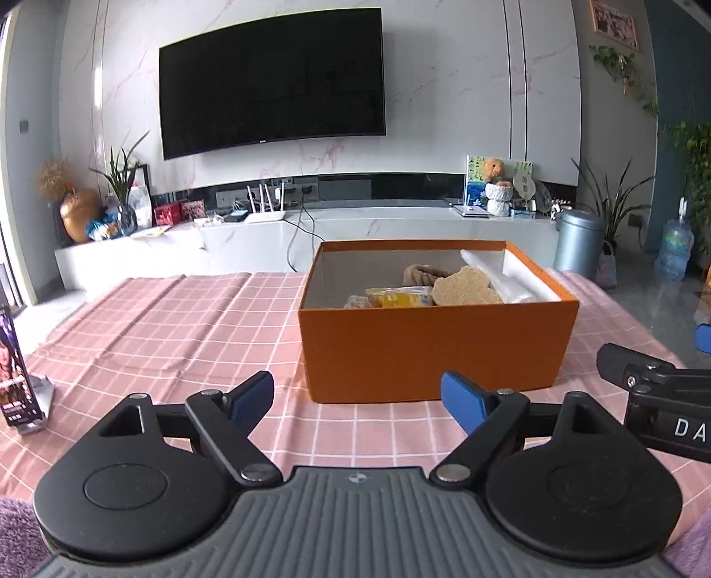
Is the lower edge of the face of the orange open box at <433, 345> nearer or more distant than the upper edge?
More distant
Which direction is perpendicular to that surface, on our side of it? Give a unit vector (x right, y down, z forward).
(-0.01, 0.42, -0.91)
